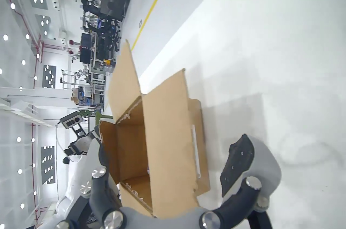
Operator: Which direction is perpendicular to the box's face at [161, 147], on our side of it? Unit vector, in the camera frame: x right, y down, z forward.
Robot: (-0.80, 0.02, -0.61)
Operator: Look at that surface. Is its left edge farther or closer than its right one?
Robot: Farther
